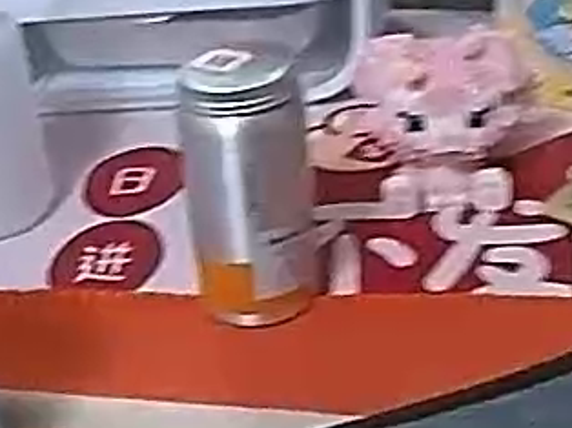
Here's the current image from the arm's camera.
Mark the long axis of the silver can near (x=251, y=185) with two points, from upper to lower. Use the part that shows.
(x=234, y=46) and (x=269, y=324)
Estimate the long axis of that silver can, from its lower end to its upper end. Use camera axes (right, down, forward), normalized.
[-0.10, -0.88, -0.47]
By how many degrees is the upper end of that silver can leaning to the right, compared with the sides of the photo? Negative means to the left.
-7
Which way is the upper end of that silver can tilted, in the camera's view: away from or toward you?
toward
